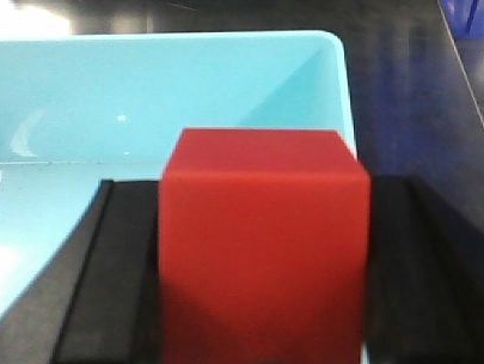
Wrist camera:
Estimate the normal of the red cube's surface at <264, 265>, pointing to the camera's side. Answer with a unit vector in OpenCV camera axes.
x=0.06, y=0.47, z=-0.88

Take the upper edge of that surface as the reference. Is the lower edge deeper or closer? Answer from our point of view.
deeper

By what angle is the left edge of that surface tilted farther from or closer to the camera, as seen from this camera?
6 degrees closer

